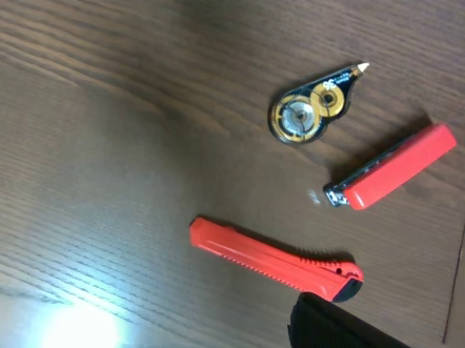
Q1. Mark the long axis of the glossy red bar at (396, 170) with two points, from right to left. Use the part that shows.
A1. (452, 130) and (349, 204)

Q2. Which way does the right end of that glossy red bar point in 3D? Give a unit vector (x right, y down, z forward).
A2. (0.76, -0.53, 0.37)

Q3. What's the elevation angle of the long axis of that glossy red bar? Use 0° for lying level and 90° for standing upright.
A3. 6°

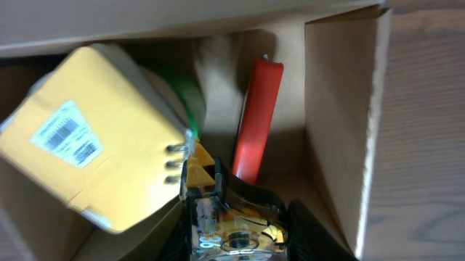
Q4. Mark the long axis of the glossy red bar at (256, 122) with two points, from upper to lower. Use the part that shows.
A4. (270, 61) and (242, 181)

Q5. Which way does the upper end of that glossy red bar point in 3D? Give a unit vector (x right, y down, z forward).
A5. (0.19, -0.94, -0.27)

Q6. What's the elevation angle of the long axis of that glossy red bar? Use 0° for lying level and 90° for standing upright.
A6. 6°

